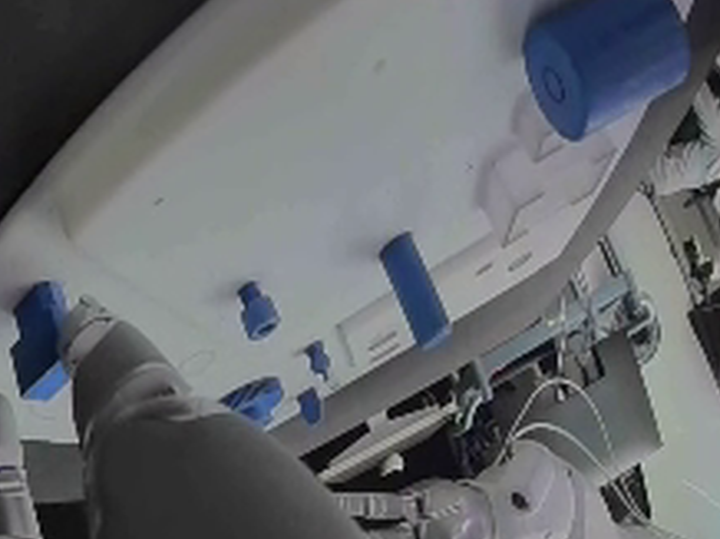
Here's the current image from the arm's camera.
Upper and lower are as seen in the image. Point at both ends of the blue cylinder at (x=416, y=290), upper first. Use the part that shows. (x=393, y=240) and (x=437, y=342)
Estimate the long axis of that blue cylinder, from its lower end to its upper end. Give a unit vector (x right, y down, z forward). x=-0.46, y=-0.84, z=0.29
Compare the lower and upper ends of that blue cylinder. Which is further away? upper
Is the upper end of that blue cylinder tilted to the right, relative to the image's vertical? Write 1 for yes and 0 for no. 0
